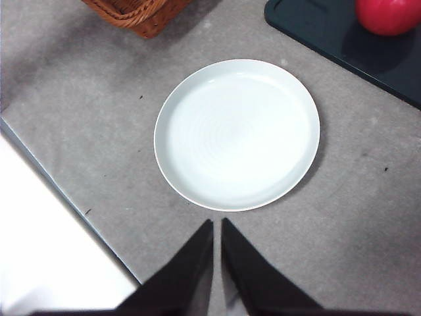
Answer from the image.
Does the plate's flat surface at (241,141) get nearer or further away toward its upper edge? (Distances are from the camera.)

Further away

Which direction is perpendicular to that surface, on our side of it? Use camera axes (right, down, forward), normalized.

(-0.21, -0.33, -0.92)

